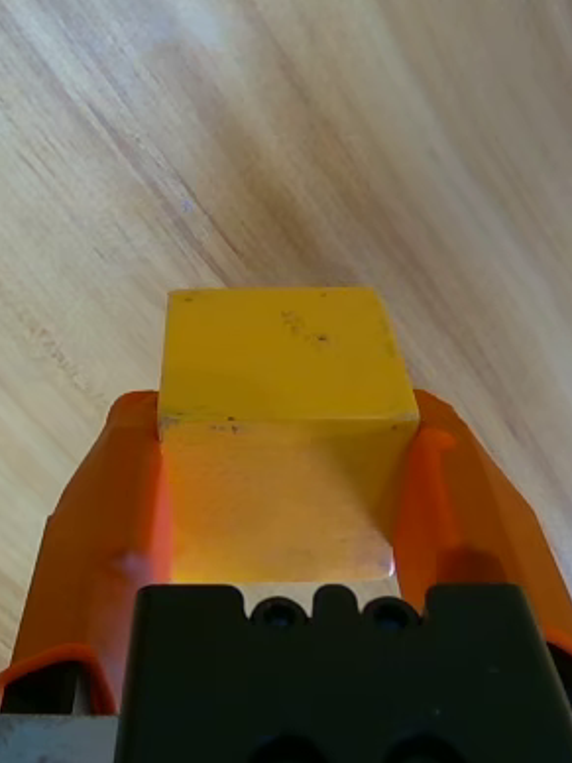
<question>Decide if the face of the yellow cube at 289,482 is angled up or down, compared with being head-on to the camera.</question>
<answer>down</answer>
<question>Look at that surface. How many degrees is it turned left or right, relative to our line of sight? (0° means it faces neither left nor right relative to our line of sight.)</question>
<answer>5° right</answer>
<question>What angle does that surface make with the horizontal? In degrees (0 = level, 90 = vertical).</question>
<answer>9°</answer>
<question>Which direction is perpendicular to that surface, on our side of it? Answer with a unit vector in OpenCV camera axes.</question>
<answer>(0.05, 0.64, -0.77)</answer>
